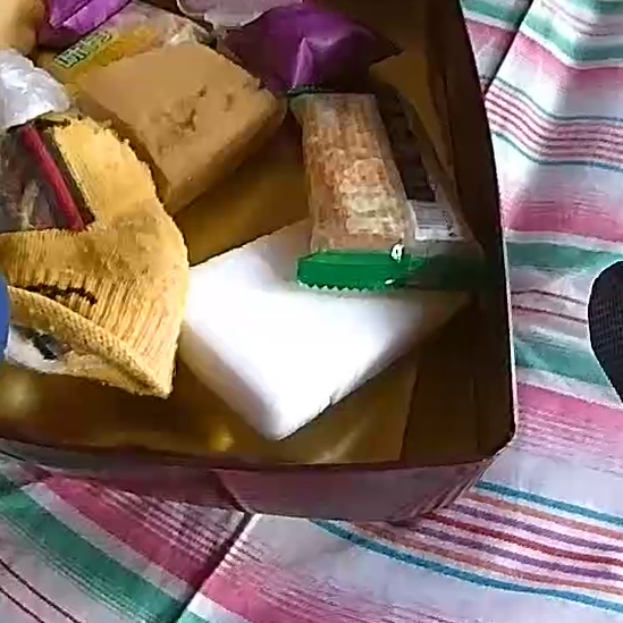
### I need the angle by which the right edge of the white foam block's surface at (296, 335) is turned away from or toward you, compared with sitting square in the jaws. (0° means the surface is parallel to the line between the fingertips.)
away by 16°

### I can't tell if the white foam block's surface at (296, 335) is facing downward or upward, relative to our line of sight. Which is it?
up

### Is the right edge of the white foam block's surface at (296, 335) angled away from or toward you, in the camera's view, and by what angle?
away by 19°

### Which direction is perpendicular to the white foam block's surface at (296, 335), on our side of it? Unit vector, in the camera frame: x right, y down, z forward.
x=0.30, y=-0.52, z=-0.80

